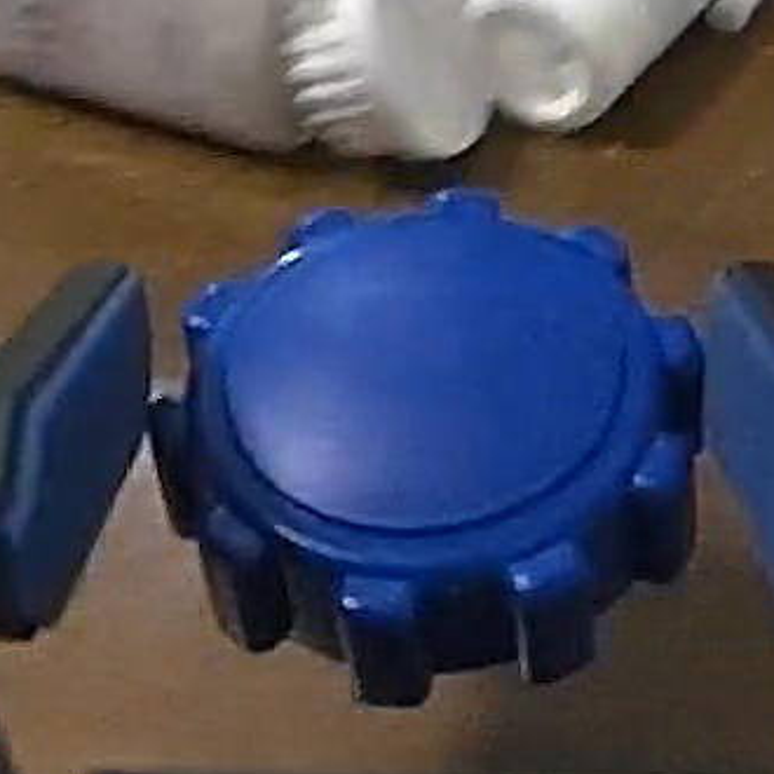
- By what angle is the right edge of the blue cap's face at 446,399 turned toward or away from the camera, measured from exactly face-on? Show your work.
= Normal (right, down, forward): [-0.05, -0.49, -0.87]
Result: Toward by 2 degrees
